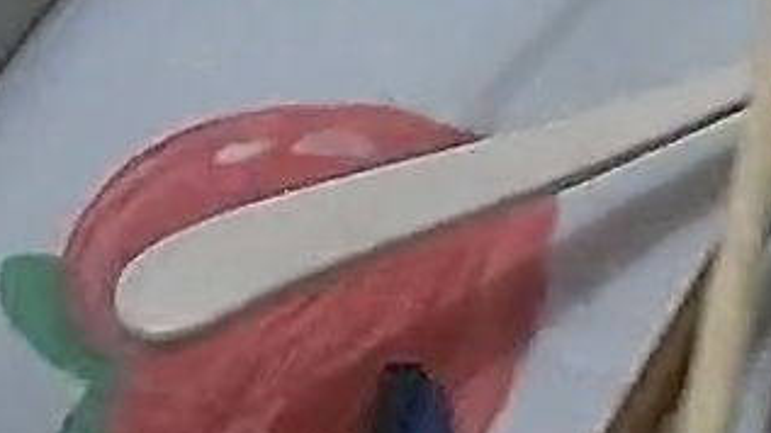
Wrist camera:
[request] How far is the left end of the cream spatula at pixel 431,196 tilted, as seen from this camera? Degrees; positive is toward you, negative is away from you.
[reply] 25
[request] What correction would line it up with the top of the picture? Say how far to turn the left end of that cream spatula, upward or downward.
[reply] Turn it upward by 18°.
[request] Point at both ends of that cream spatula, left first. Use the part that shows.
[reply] 110,302 and 753,88
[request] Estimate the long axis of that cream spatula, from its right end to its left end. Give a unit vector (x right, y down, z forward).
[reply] x=-0.88, y=0.30, z=-0.37
